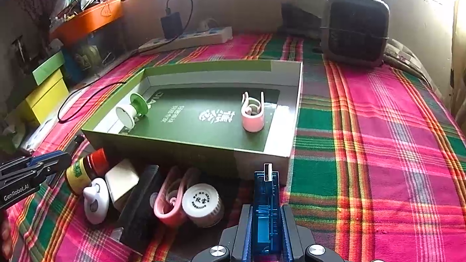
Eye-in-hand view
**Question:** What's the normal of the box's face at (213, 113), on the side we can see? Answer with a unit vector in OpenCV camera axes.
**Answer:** [-0.15, -0.73, -0.67]

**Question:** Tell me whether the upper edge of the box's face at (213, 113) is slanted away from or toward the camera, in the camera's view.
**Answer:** Away from the camera.

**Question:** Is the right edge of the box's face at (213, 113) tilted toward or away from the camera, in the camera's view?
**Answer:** Toward the camera.

